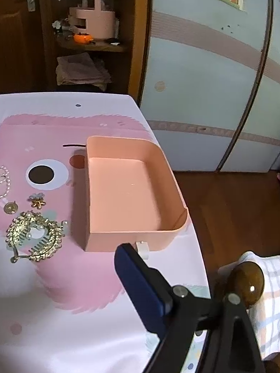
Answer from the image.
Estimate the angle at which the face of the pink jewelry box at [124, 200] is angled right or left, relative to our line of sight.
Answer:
19° right
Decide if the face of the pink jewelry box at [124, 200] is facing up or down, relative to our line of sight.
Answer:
up
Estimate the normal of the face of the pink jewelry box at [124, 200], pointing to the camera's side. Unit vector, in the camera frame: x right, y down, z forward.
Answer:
[0.30, -0.65, -0.70]
